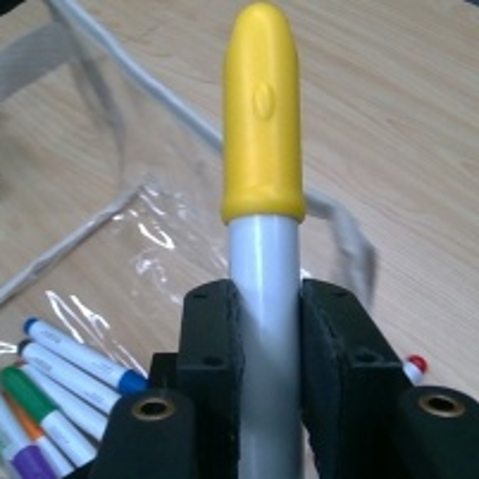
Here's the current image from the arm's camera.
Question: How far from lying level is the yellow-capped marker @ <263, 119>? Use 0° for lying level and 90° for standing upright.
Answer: 17°.

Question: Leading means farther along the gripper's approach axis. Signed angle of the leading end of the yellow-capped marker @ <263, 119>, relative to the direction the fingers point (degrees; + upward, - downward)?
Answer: 60

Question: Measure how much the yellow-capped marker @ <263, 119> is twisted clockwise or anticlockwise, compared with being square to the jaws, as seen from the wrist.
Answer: 1° anticlockwise.

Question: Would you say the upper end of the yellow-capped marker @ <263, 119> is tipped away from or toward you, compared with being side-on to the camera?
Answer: Away from me.

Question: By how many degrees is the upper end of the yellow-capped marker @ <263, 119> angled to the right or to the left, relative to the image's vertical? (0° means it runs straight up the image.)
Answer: 2° to the left.

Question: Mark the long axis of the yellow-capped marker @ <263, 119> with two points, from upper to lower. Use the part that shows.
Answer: <259, 1> and <267, 223>

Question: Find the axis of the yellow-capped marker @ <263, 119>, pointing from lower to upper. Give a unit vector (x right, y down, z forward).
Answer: [-0.02, -0.96, 0.29]

